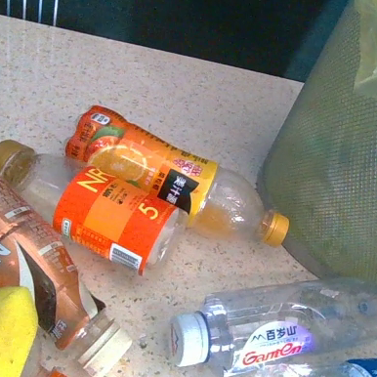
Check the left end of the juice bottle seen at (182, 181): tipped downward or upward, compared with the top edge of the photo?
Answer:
up
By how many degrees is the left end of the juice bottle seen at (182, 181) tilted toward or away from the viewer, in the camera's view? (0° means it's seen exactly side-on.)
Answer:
toward by 4 degrees
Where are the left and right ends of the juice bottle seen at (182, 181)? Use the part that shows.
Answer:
(77, 123) and (284, 237)
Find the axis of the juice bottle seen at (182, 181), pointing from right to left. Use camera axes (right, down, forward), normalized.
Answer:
x=-0.87, y=-0.48, z=-0.09
